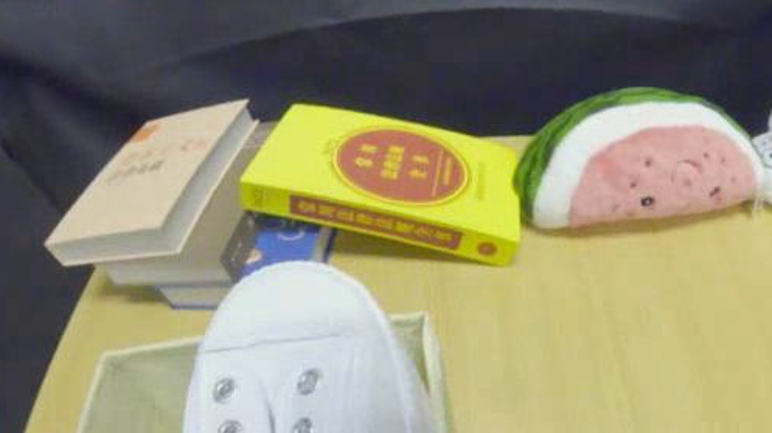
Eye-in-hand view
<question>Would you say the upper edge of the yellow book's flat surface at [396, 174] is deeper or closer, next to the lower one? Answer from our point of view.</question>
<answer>deeper</answer>
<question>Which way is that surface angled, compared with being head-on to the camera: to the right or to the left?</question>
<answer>right</answer>
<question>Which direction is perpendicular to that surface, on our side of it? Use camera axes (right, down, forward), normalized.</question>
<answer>[0.17, -0.66, -0.73]</answer>
